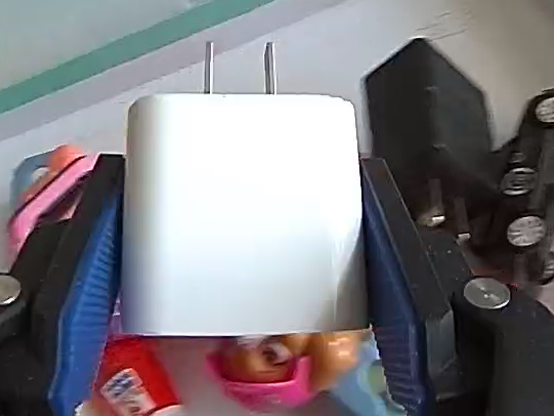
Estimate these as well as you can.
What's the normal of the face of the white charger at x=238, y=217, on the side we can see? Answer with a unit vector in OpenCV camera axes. (0.06, -0.13, -0.99)
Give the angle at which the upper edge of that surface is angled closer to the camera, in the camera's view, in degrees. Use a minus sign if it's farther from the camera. -7
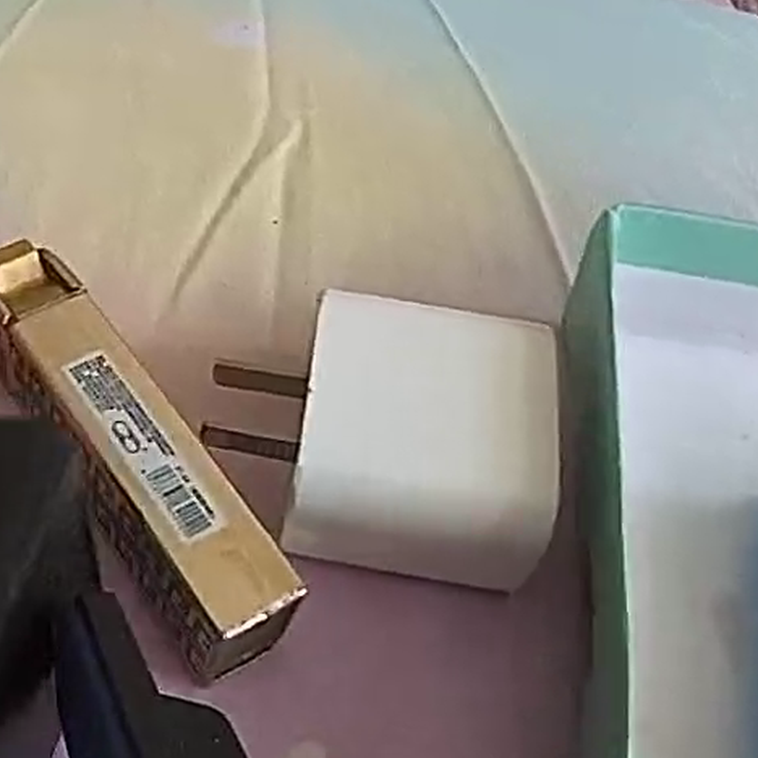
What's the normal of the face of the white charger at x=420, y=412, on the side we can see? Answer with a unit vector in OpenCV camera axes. (0.19, -0.56, -0.81)
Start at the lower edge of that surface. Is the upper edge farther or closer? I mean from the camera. Farther.
